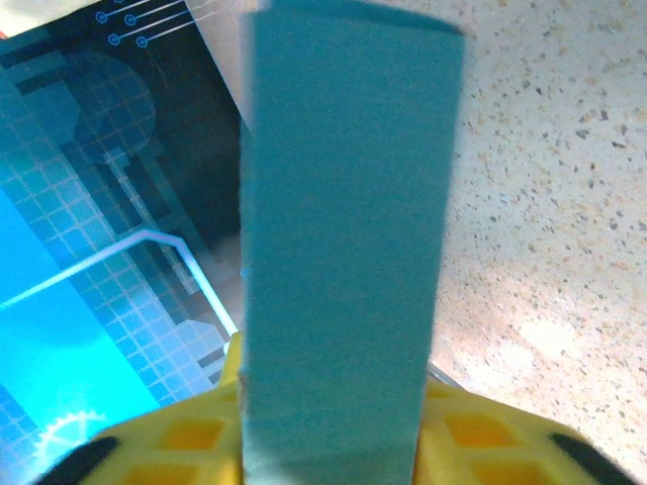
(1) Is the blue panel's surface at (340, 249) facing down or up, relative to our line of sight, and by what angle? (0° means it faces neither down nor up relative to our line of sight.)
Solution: 15 deg down
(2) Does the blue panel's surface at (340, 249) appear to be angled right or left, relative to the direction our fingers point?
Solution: right
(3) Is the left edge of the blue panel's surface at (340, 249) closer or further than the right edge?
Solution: closer
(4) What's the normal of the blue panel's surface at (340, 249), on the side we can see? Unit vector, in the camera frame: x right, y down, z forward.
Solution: [0.20, 0.24, -0.95]
